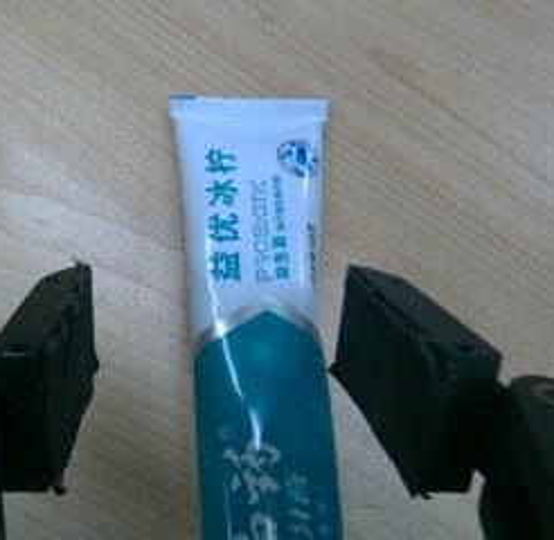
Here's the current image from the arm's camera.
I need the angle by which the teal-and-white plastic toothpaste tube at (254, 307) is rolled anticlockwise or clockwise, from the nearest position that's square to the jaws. 0°
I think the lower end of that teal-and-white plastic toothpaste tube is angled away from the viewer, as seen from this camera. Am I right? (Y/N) N
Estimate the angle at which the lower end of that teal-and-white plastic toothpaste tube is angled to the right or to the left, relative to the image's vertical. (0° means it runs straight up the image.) to the right by 3°
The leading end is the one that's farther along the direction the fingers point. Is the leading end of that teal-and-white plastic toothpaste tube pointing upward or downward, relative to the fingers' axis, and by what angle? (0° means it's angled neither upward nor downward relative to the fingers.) upward by 53°
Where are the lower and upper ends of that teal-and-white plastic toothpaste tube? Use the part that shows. (266, 539) and (242, 90)
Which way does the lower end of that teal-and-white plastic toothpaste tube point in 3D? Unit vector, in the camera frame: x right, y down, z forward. x=0.07, y=0.94, z=-0.33
